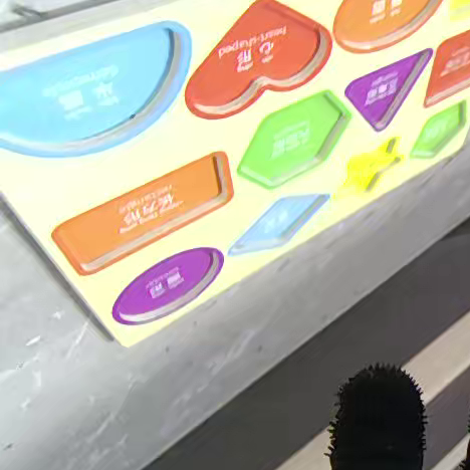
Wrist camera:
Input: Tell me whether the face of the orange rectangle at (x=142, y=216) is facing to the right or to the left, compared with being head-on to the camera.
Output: To the right.
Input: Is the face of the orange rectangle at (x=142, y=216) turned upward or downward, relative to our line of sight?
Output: Downward.
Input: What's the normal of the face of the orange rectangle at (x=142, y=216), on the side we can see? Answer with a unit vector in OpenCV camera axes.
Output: [0.60, 0.68, -0.42]
